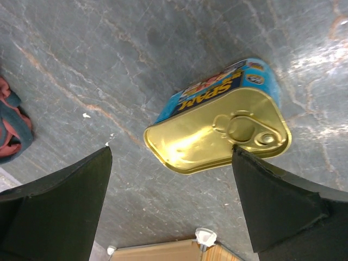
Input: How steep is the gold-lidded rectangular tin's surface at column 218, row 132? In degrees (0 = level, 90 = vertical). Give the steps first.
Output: Normal (right, down, forward): x=-0.31, y=0.63, z=-0.71
Up: x=-0.32, y=0.64, z=-0.70
Result: 1°
